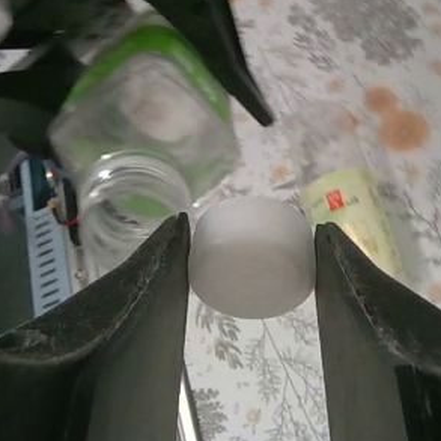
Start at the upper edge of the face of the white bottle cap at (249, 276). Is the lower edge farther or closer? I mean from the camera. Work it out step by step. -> Normal (right, down, forward): x=-0.07, y=0.59, z=-0.80
Result: Farther
